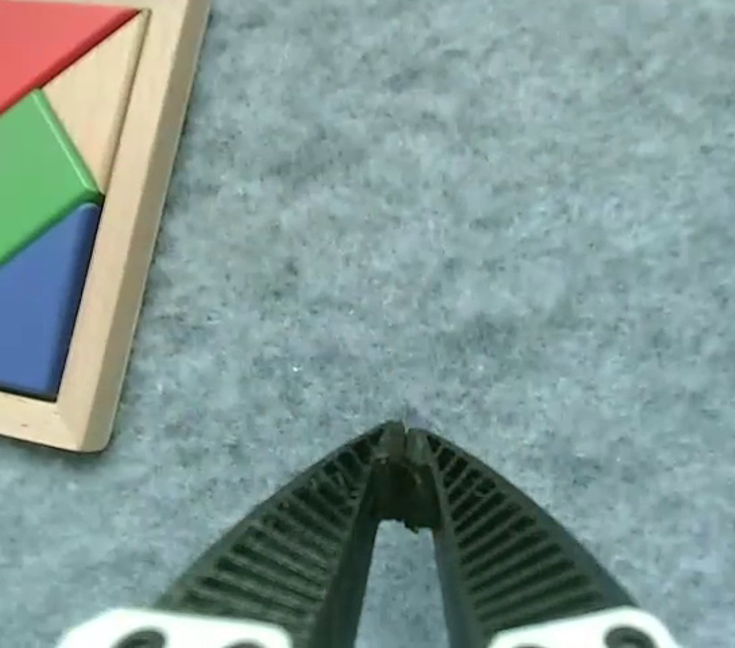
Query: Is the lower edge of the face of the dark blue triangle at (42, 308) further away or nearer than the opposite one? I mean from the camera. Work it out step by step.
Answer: Normal (right, down, forward): [-0.26, -0.13, -0.96]
Result: Nearer
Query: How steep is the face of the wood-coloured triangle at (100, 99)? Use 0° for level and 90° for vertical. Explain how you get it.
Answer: Normal (right, down, forward): [-0.27, -0.10, -0.96]
Up: [-0.29, -0.14, -0.95]
Result: 2 degrees
